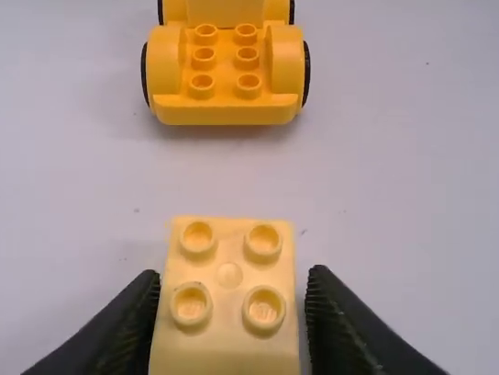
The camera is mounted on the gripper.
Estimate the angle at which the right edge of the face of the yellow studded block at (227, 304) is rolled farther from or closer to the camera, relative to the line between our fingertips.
0°
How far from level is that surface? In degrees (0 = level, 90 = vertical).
2°
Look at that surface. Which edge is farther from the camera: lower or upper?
the upper edge
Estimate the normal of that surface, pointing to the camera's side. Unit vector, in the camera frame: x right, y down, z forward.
[0.02, -0.54, -0.84]
